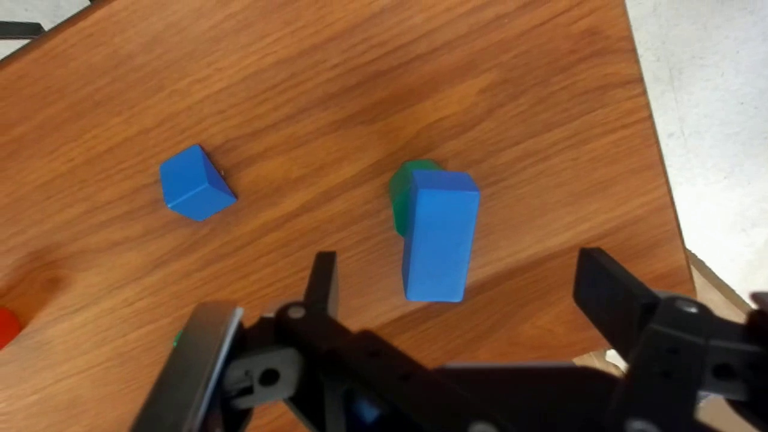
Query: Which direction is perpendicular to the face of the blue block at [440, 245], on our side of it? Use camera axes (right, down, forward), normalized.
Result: [-0.02, 0.40, -0.92]
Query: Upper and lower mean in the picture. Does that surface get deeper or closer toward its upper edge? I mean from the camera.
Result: Closer
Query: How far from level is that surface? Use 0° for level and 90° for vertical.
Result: 2°
